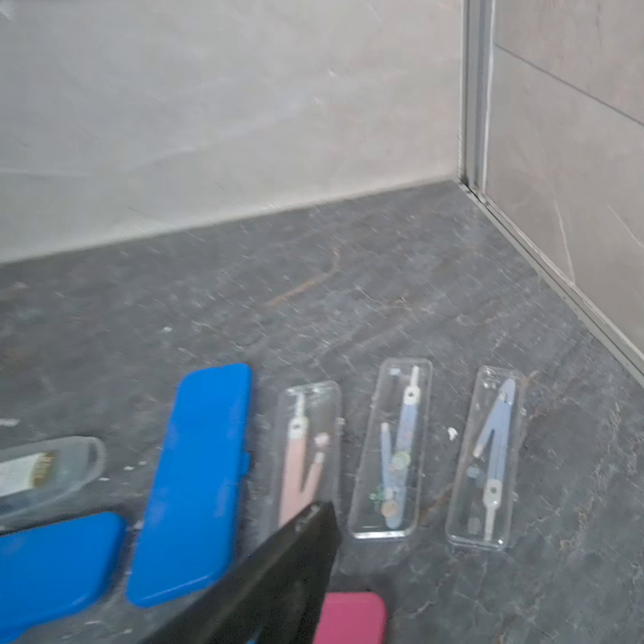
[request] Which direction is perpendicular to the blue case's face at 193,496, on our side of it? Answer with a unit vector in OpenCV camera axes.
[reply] (-0.20, -0.70, -0.69)
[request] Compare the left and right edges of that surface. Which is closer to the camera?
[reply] the right edge
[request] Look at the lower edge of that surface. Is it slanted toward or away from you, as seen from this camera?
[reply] toward me
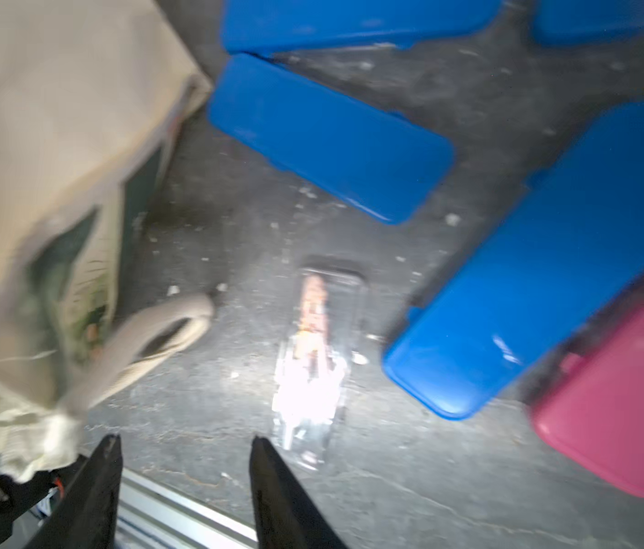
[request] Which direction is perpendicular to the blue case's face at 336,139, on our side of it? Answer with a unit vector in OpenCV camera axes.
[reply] (-0.15, 0.08, -0.99)
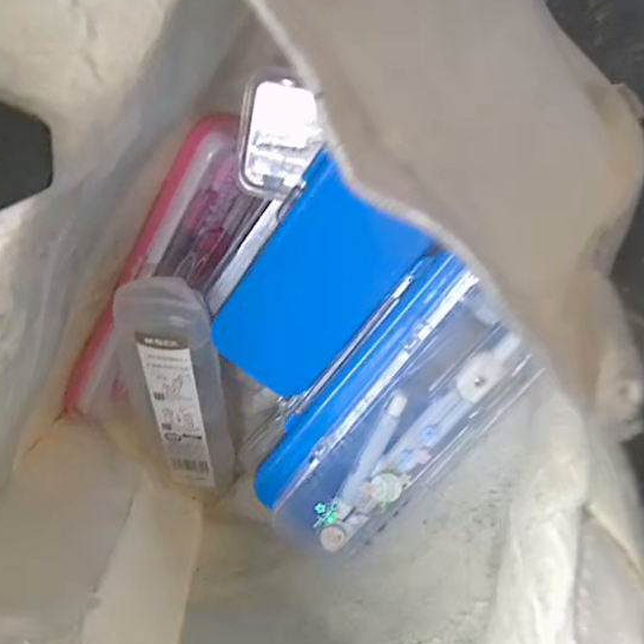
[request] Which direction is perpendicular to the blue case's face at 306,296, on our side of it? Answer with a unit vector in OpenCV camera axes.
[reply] (-0.13, 0.37, -0.92)
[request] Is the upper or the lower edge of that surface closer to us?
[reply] the upper edge
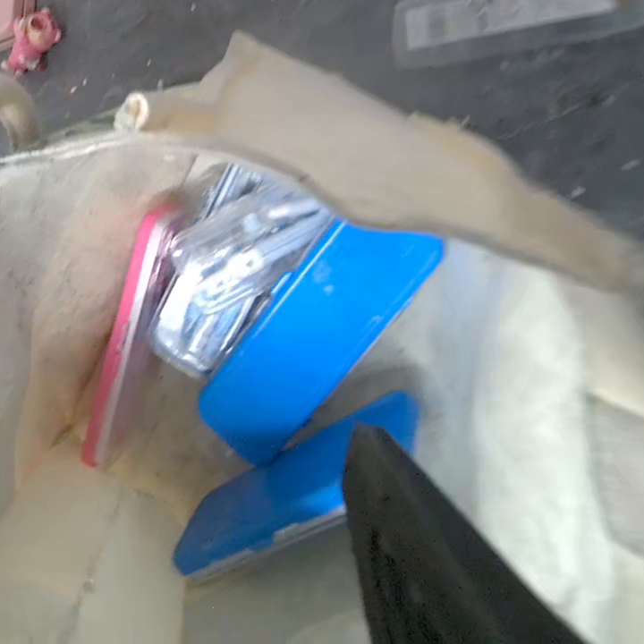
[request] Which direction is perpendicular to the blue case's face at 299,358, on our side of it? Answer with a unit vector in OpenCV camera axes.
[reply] (-0.03, 0.53, -0.85)
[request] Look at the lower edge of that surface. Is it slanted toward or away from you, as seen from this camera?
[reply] away from me
